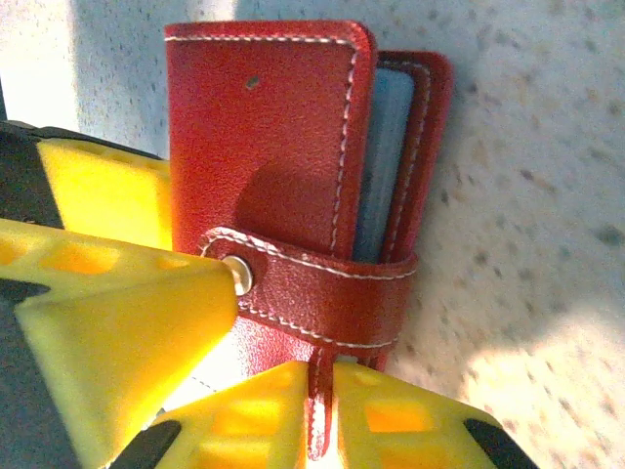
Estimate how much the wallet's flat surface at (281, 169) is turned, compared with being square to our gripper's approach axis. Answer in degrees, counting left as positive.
34
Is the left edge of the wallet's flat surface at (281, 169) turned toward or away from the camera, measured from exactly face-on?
Away
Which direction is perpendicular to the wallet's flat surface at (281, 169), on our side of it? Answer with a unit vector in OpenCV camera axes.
x=-0.56, y=0.18, z=-0.81
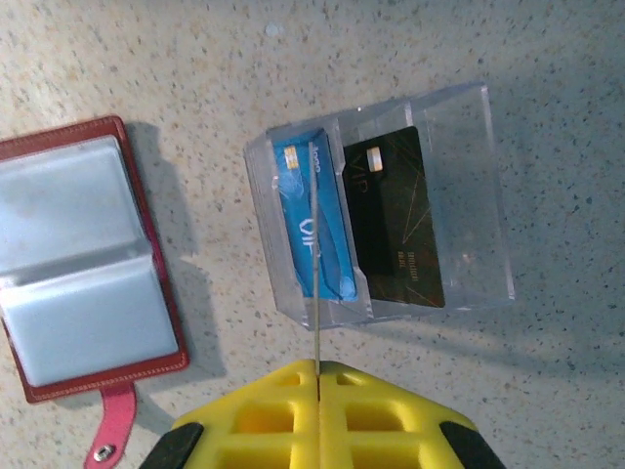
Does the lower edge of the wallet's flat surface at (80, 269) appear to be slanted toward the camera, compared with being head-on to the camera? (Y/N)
N
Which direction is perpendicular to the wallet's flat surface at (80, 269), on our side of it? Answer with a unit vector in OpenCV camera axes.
x=0.03, y=0.11, z=-0.99
